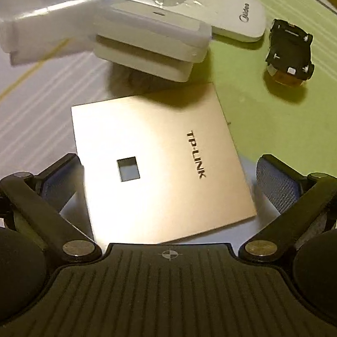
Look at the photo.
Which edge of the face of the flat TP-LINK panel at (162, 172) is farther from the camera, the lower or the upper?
Upper.

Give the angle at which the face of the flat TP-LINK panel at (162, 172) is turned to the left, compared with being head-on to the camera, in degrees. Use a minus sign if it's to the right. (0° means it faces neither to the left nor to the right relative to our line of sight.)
-5

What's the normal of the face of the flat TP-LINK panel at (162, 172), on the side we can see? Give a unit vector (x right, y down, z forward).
[0.10, -0.23, -0.97]

